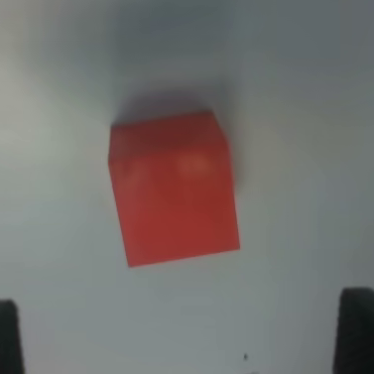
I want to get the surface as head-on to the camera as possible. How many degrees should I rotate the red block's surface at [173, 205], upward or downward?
turn it up by 24 degrees
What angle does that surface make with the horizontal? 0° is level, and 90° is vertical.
1 degree
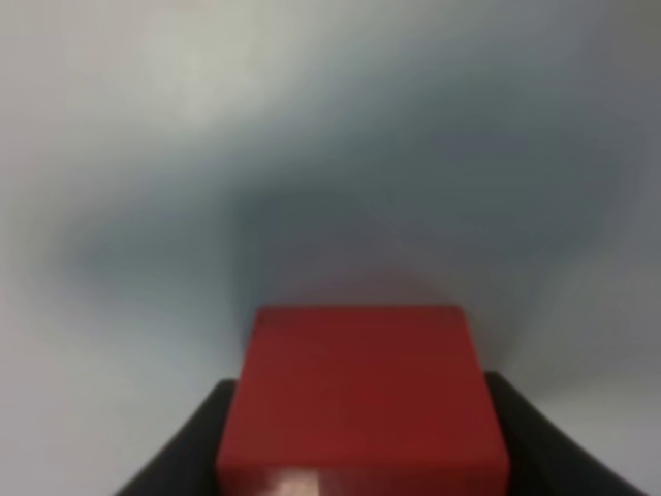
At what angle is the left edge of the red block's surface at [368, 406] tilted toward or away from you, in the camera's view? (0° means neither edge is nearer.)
0 degrees
